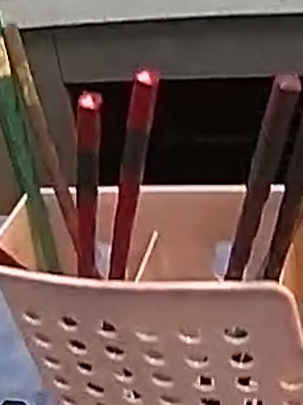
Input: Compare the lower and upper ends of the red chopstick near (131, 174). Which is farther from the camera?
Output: Lower
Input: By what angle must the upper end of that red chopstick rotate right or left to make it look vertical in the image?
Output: Turn it left by 9 degrees
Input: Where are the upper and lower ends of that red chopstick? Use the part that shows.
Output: (148, 70) and (116, 279)
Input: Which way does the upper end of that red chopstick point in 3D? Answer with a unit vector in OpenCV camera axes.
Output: (0.13, -0.71, -0.70)
